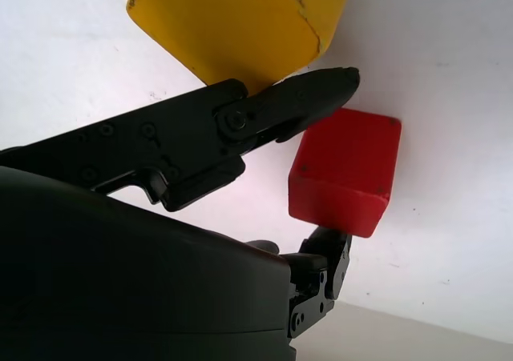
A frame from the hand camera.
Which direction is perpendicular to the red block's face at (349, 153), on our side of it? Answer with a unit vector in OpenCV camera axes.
x=-0.11, y=-0.47, z=-0.88

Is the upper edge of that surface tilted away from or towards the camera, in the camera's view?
Away from the camera.

